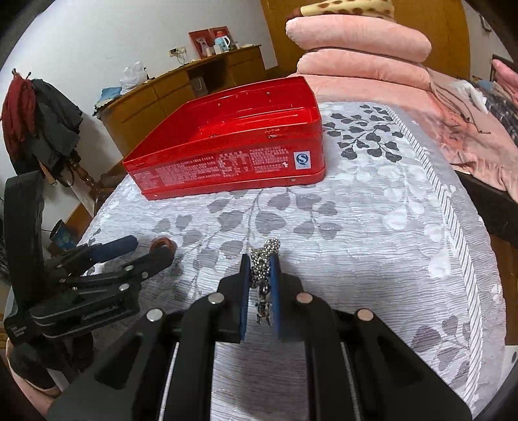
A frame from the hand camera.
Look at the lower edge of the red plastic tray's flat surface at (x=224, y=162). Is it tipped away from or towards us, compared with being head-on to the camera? away
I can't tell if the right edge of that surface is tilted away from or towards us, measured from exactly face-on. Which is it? towards
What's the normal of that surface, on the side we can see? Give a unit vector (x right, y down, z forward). [-0.12, 0.74, -0.66]
